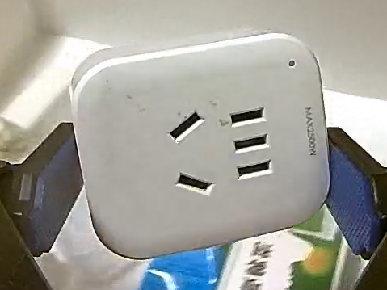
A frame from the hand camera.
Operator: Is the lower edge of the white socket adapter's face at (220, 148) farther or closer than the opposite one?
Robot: Farther
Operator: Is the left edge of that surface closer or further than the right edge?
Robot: Closer
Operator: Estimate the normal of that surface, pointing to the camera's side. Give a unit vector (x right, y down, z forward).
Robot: [0.18, 0.24, -0.95]
